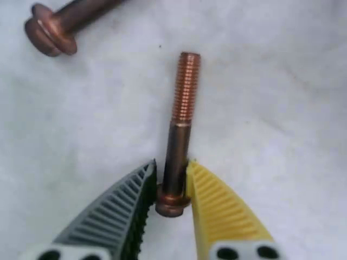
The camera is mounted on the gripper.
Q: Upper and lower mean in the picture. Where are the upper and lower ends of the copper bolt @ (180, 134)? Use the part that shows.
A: (190, 52) and (169, 217)
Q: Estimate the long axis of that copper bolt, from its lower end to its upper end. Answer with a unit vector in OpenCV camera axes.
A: (0.11, -0.95, -0.30)
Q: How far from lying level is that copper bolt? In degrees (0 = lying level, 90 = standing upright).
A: 7°
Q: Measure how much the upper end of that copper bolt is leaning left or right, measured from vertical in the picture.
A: 7° right
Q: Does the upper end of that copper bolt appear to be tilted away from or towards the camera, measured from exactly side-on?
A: towards
